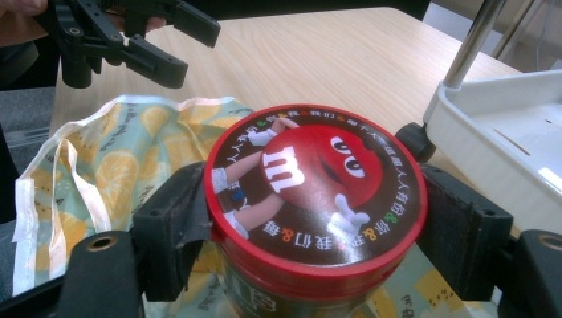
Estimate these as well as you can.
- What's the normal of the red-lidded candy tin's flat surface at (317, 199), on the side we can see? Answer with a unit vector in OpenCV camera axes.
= [0.06, -0.66, -0.75]
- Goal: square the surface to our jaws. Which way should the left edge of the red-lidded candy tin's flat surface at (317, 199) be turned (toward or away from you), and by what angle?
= turn it 3 degrees away from me
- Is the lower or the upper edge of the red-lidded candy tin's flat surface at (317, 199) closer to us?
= the lower edge
